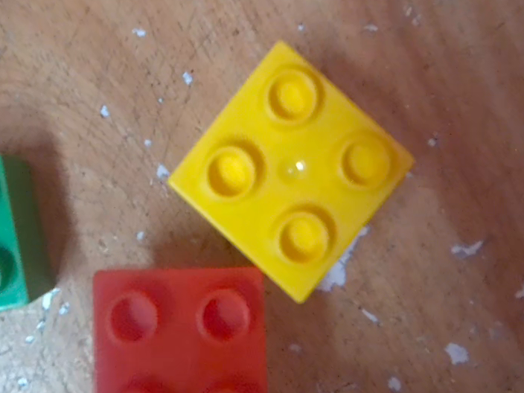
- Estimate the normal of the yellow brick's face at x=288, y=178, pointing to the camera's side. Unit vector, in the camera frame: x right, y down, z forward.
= [0.14, -0.09, -0.99]
